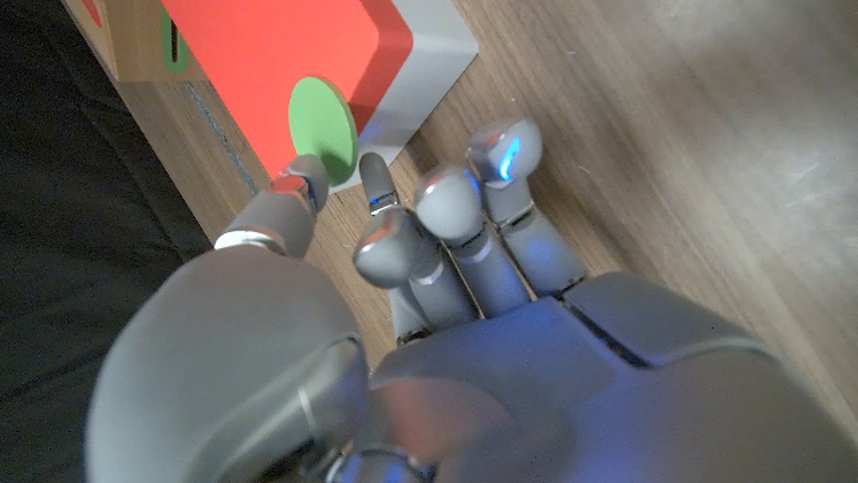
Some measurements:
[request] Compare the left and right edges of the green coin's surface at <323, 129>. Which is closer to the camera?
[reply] the right edge
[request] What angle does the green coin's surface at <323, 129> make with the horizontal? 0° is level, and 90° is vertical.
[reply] 5°
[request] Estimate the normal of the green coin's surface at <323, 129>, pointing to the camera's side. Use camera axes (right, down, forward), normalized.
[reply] x=-0.57, y=0.29, z=-0.77
